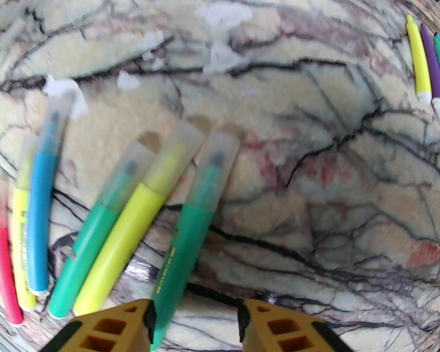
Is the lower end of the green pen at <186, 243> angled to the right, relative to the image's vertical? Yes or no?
no

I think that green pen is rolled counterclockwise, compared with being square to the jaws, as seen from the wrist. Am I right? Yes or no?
no

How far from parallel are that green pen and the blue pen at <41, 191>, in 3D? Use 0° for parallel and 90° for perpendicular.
9 deg

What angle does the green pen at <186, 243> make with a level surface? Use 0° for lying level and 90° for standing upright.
5 deg

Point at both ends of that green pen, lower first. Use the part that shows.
<148, 349> and <224, 132>

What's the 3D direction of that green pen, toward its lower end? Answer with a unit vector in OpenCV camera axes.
[-0.31, 0.94, -0.12]

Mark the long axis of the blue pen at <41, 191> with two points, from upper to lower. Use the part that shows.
<64, 89> and <40, 295>

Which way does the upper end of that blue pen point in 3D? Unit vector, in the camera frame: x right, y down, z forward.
[0.17, -0.98, 0.08]

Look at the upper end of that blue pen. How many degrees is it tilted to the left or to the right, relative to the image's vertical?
7 deg to the right

